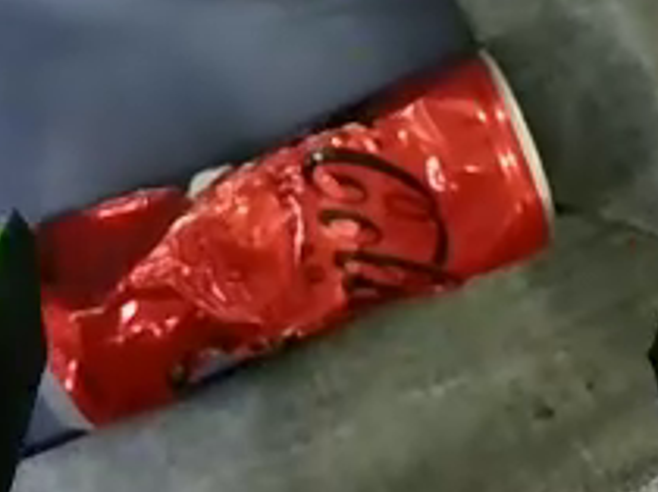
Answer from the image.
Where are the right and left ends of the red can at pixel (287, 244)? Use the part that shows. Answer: (536, 143) and (35, 337)
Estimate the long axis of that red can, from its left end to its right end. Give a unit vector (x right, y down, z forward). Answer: [0.92, -0.36, -0.14]
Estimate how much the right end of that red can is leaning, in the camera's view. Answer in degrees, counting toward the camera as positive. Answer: 10
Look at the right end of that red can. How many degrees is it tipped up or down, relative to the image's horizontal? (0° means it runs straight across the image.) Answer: 21° up.
